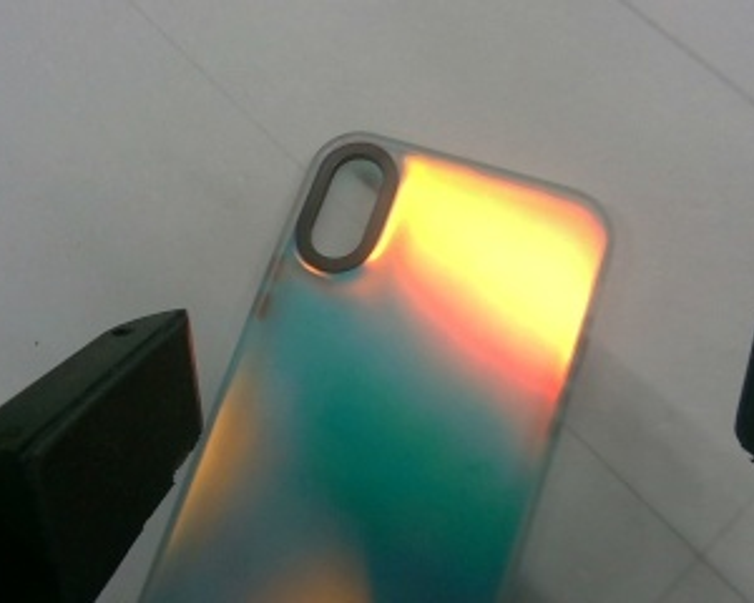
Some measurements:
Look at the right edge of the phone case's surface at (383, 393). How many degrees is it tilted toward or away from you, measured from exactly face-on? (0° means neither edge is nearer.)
7° toward me
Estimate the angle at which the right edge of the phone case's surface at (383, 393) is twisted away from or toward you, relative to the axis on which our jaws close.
5° toward me
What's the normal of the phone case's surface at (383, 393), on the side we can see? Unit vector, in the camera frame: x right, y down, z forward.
[-0.14, -0.16, -0.98]
